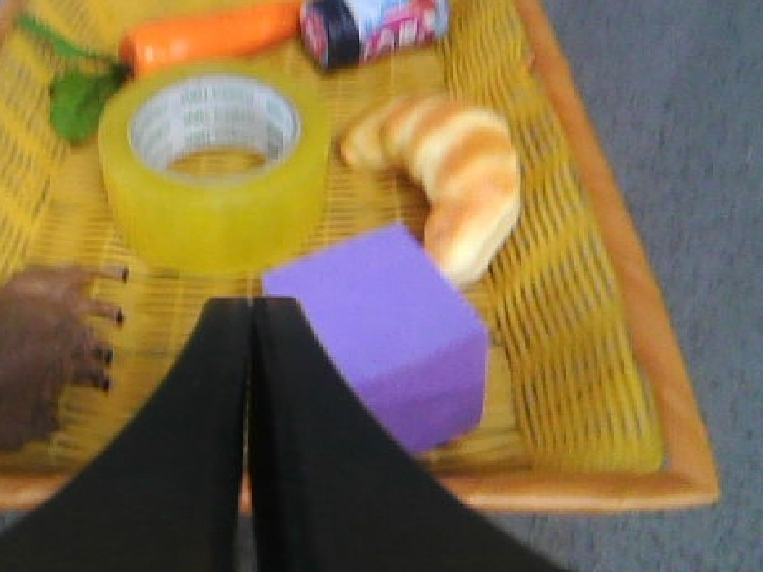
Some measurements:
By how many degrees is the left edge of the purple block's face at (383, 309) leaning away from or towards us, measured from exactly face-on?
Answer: 1 degree away from us
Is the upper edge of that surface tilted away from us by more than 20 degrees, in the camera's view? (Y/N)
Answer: Y
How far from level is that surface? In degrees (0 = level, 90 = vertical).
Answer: 8 degrees
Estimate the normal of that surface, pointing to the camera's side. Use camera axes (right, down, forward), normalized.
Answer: x=-0.02, y=-0.67, z=-0.74
